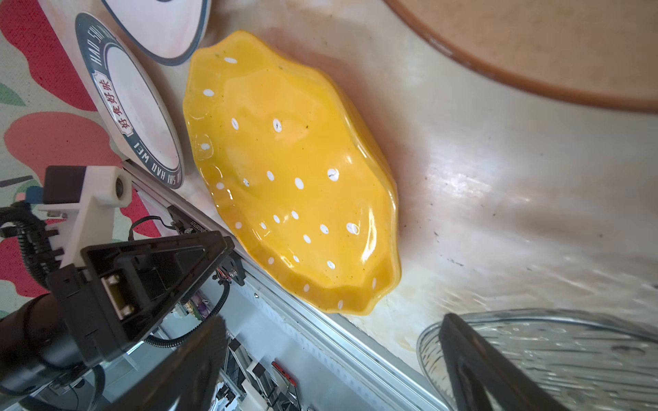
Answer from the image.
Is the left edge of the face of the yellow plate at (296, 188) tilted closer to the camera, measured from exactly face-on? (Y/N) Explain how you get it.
Normal (right, down, forward): (-0.57, 0.50, -0.65)
Result: N

